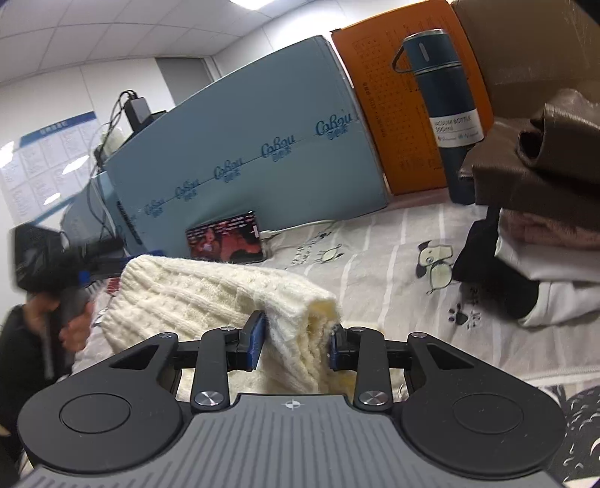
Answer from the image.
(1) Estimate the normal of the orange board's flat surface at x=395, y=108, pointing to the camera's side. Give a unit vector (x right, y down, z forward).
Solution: x=-0.44, y=0.51, z=-0.74
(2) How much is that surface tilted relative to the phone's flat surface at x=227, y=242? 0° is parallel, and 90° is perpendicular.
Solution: 23 degrees
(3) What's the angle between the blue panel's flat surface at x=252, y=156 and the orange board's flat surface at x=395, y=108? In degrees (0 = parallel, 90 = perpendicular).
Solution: 19 degrees
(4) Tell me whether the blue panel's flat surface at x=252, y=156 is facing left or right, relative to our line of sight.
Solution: left
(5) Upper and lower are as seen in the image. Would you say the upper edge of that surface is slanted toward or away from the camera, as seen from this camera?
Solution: toward
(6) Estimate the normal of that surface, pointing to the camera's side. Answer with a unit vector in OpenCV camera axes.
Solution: x=-0.16, y=0.43, z=-0.89
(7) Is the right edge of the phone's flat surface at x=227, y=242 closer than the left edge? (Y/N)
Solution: Y
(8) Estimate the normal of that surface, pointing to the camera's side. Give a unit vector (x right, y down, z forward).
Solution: x=-0.45, y=0.15, z=-0.88
